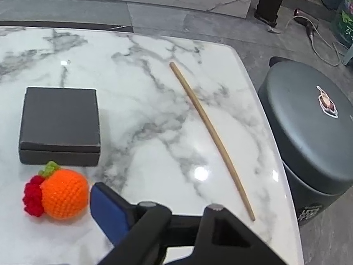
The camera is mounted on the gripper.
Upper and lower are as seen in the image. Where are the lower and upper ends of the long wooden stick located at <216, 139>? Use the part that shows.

<253, 221> and <170, 62>

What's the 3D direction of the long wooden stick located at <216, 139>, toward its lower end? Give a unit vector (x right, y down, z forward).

x=0.41, y=0.78, z=-0.47

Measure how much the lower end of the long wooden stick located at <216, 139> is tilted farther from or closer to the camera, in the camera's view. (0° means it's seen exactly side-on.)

25 degrees closer

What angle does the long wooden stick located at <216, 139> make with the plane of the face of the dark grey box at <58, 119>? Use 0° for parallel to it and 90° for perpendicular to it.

1 degree

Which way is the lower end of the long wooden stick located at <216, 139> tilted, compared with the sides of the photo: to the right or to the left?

Right

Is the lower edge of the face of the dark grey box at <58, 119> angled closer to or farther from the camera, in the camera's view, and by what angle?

39 degrees closer

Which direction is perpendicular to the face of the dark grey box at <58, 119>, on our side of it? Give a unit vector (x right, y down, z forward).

x=0.32, y=-0.60, z=-0.74

